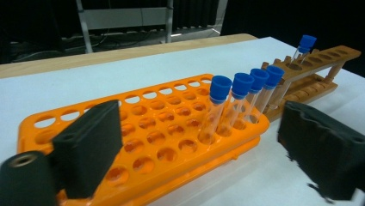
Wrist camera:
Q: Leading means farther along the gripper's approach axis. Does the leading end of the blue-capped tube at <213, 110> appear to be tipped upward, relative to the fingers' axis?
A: No
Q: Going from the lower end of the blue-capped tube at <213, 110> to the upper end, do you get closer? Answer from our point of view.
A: Yes
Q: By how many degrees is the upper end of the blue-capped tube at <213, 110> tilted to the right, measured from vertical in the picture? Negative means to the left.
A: 16
